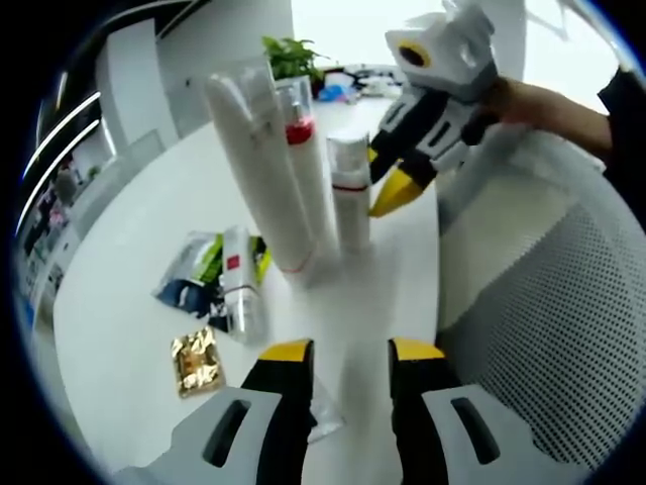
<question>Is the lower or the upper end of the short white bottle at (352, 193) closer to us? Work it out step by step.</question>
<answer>Ends: lower (356, 254); upper (347, 134)
Axis, upper to lower (right, down, forward): x=0.16, y=0.66, z=0.74
Result: Upper.</answer>
